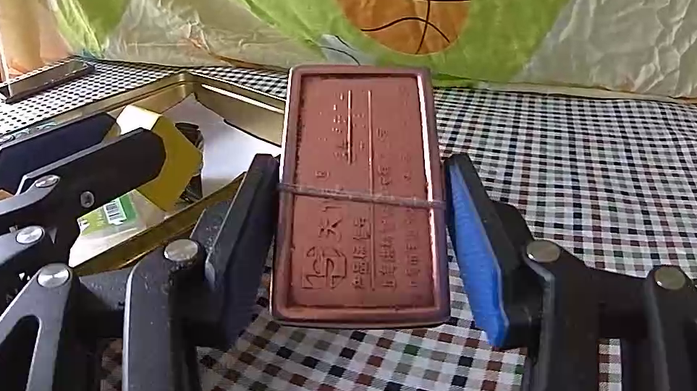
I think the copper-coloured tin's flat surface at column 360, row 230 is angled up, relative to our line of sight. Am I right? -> yes
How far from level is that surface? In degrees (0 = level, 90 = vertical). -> 37°
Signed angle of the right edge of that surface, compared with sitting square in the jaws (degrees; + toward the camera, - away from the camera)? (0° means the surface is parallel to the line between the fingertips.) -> 2
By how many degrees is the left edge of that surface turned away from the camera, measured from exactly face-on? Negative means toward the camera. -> 1
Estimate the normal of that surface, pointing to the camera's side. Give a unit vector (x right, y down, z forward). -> x=-0.04, y=-0.31, z=-0.95
